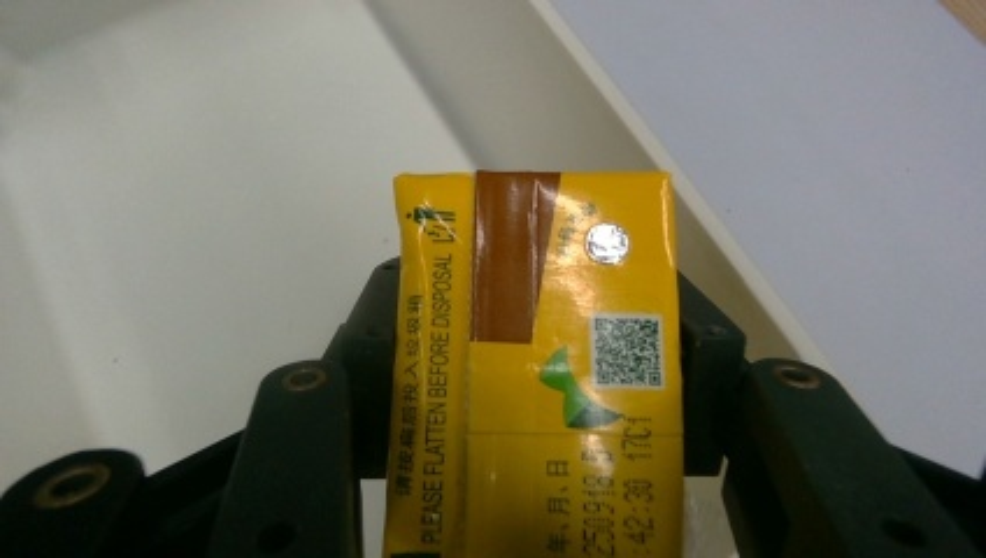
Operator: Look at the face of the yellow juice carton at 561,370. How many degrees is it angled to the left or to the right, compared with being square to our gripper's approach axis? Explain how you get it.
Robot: Normal (right, down, forward): [-0.01, -0.23, -0.97]
Fingers: [-0.01, -0.31, 0.95]
Result: 1° left.
